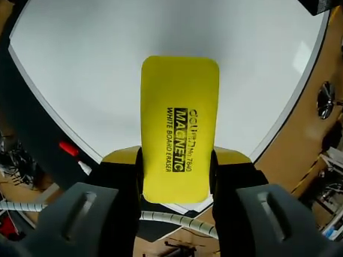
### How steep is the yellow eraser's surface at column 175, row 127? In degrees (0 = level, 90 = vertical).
6 degrees.

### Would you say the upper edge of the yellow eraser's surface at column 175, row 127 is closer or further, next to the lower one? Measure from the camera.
Closer.

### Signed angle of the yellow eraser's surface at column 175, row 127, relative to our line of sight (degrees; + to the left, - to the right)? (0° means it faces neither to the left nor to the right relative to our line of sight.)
-3

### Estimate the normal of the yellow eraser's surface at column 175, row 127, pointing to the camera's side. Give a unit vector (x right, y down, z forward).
x=0.03, y=0.23, z=-0.97

